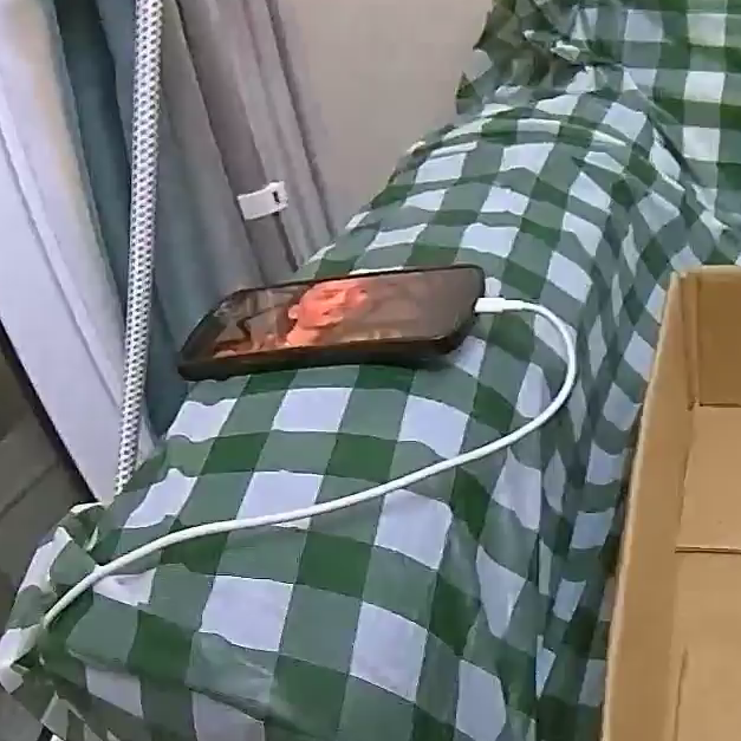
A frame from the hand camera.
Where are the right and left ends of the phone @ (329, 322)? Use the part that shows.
(484, 309) and (177, 342)
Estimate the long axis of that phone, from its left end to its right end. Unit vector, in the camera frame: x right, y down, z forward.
(0.94, -0.05, -0.33)
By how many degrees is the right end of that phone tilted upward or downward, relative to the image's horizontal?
6° upward.
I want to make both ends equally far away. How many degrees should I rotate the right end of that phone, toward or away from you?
Turn it 22° away from me.
